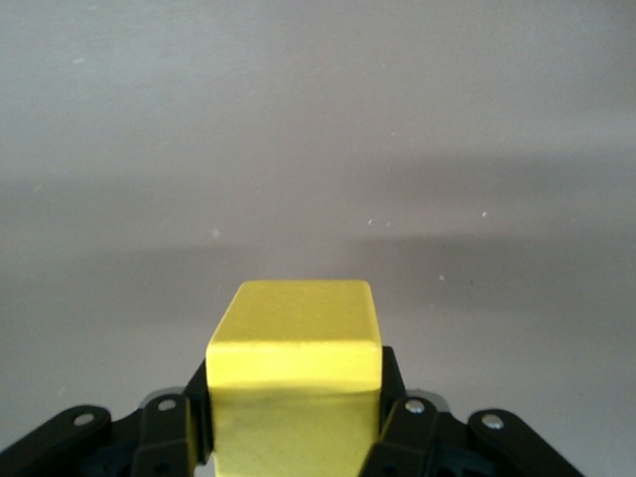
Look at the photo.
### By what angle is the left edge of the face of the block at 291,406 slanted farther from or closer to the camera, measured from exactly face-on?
Farther from the camera by 6 degrees

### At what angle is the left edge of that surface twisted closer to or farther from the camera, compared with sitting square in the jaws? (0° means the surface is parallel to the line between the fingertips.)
Farther from the camera by 1 degree

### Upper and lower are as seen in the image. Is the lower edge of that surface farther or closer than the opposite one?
Farther

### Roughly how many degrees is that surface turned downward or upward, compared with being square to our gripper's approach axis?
Downward by 3 degrees

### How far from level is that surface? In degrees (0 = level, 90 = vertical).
6 degrees

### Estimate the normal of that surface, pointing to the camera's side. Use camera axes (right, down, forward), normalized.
[-0.04, 0.21, -0.98]

